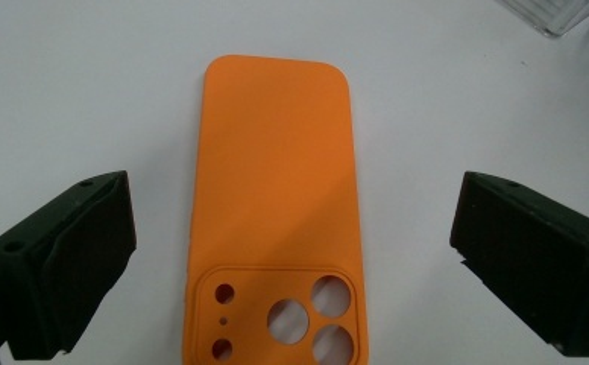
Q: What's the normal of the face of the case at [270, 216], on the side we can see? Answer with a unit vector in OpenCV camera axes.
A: x=0.18, y=-0.33, z=-0.93
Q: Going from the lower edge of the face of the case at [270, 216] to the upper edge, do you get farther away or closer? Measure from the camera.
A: Farther away
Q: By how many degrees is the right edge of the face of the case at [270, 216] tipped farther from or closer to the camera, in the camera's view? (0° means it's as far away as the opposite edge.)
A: Farther by 7 deg
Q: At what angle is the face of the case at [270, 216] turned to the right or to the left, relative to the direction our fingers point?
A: Right by 8 deg
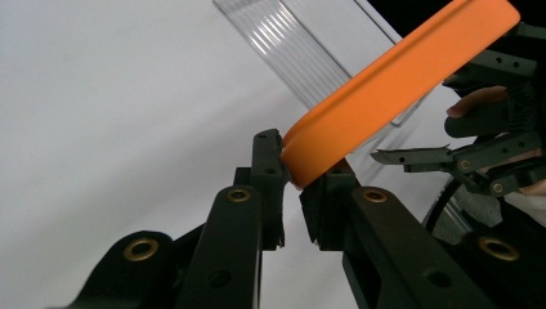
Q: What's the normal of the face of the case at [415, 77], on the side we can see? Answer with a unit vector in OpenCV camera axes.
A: x=-0.02, y=0.10, z=-0.99
